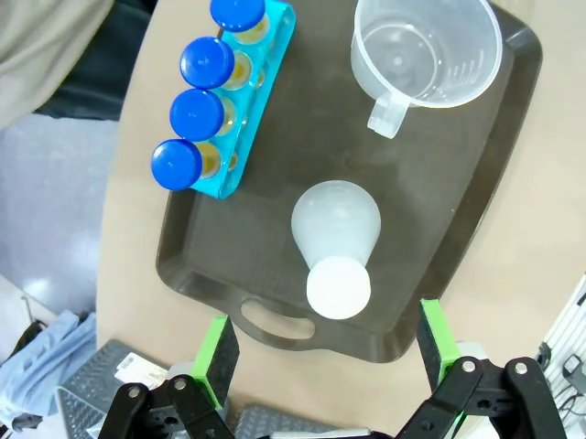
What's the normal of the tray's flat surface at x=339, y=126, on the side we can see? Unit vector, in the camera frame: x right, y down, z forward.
(-0.11, 0.30, -0.95)
